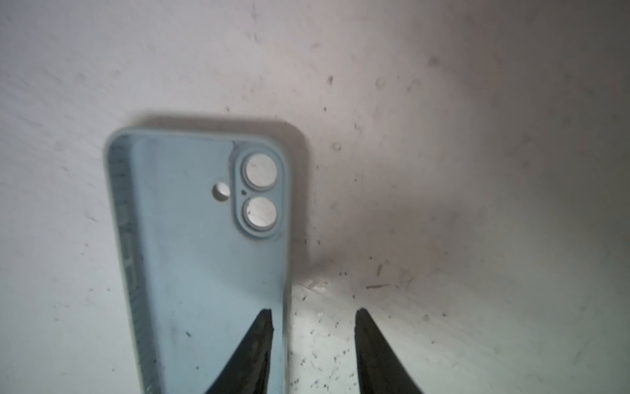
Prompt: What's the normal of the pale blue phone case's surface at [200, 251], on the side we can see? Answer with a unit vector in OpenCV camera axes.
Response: x=0.02, y=0.26, z=-0.97

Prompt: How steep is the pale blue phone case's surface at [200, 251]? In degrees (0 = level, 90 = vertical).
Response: 0°

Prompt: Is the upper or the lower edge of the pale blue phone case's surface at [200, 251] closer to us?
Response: Upper

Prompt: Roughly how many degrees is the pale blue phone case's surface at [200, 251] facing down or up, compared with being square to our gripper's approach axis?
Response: 13° up

